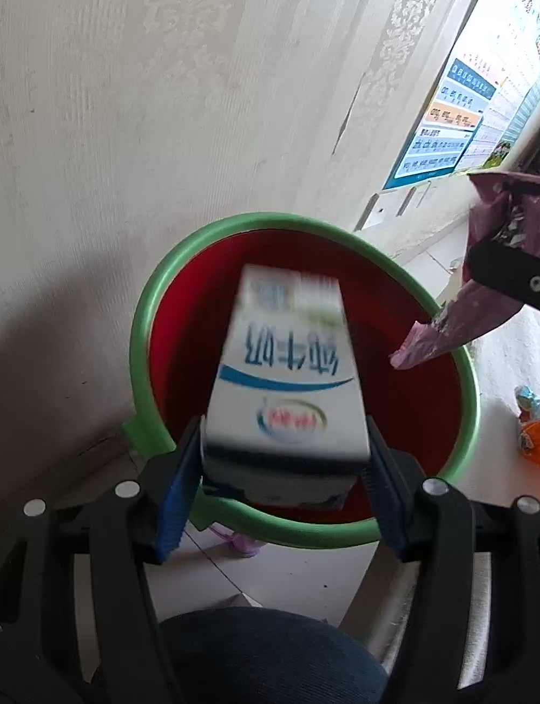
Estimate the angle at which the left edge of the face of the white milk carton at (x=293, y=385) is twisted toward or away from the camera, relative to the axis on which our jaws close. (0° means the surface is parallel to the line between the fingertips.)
8° toward
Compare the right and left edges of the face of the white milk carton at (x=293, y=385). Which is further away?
right
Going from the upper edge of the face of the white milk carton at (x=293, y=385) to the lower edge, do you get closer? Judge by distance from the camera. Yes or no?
yes
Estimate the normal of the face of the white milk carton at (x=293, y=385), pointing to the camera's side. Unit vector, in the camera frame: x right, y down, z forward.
[0.12, -0.52, -0.85]
